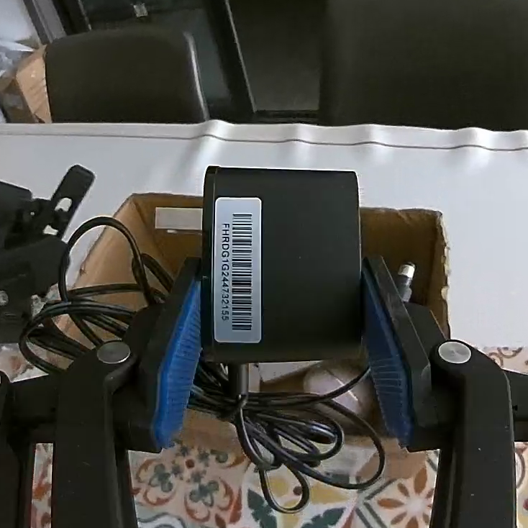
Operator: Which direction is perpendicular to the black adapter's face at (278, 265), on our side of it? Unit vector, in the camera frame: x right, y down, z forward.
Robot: (-0.01, -0.17, -0.99)
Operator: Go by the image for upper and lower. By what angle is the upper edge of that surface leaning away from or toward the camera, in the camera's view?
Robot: 9 deg away from the camera
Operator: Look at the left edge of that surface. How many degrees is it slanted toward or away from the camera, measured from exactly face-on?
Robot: 1 deg toward the camera
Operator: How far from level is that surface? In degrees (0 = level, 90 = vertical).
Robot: 27 deg
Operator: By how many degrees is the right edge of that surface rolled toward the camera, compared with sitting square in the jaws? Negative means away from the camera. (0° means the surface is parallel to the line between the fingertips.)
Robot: -2
